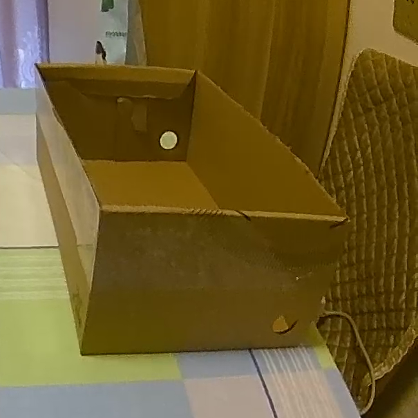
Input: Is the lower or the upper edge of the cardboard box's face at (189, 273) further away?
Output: lower
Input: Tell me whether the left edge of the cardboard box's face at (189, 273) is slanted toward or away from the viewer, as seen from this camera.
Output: toward
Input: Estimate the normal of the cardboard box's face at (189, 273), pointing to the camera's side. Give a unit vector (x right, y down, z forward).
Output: (0.36, 0.52, -0.78)
